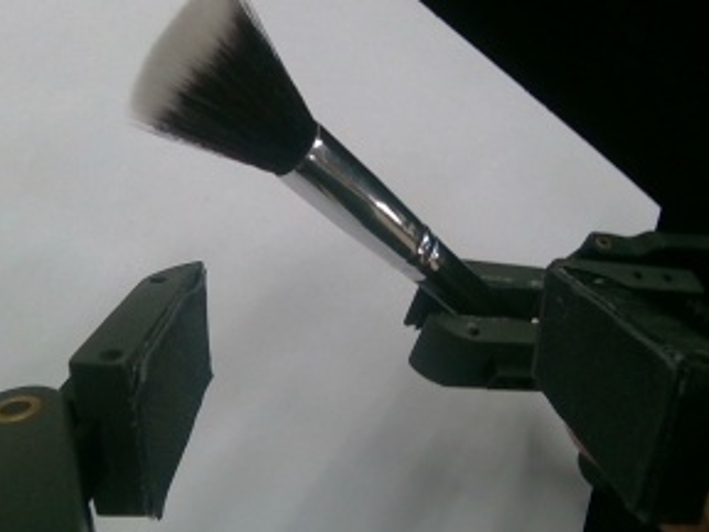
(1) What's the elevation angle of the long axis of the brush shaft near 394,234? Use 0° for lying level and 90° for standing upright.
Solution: 23 degrees
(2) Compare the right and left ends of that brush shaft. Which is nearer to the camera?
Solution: the left end
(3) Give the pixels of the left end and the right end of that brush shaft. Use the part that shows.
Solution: 299,151 and 491,319
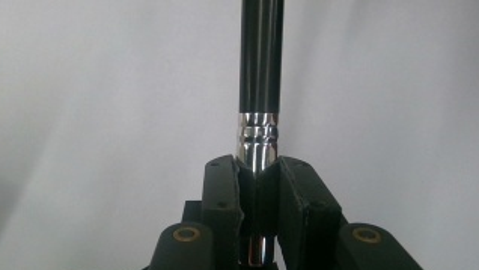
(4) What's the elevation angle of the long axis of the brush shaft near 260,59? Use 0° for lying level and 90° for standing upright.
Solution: 25 degrees
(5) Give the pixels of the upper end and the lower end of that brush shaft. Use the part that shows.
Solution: 263,0 and 258,112
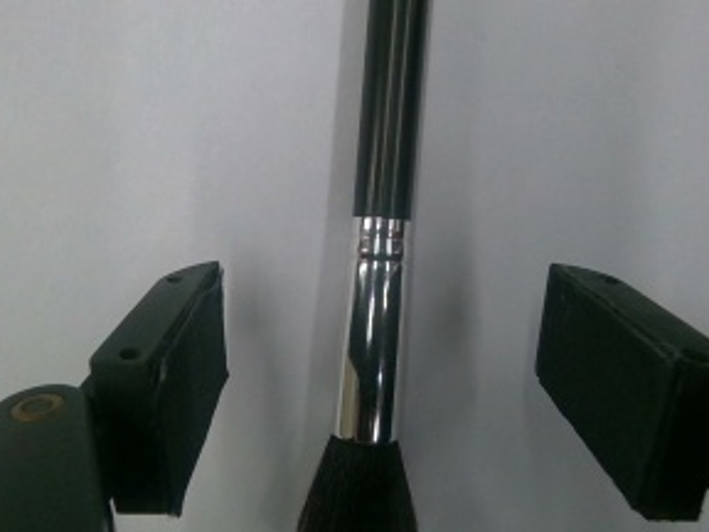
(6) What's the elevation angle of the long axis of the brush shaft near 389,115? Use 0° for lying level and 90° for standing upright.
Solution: 2 degrees
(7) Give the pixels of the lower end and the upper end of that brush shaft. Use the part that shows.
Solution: 383,218 and 396,0
